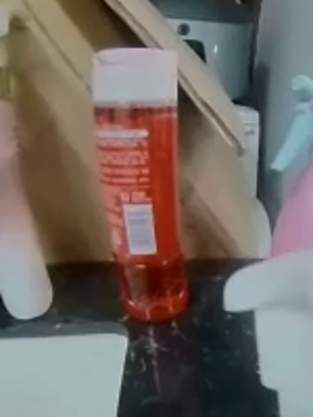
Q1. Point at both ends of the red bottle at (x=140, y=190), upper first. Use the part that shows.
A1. (x=135, y=48) and (x=160, y=322)

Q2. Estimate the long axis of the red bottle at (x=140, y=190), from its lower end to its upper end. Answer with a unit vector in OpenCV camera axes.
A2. [-0.08, -0.94, -0.34]

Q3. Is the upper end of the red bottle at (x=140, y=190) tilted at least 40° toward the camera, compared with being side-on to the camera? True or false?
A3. False

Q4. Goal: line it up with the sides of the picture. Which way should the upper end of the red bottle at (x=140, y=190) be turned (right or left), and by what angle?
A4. Turn it 5° right

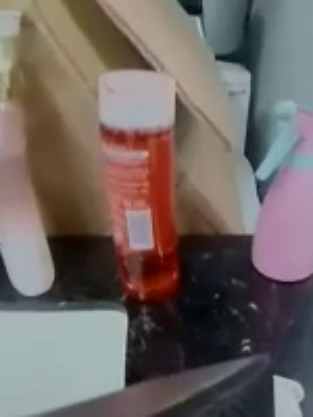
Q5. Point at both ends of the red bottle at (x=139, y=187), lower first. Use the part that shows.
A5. (x=155, y=302) and (x=137, y=69)

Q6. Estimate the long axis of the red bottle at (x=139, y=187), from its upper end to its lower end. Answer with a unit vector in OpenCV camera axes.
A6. [0.06, 0.86, 0.51]

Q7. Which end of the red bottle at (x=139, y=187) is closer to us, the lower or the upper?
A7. Upper

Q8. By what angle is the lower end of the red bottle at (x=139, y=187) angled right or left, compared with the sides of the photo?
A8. 4° right

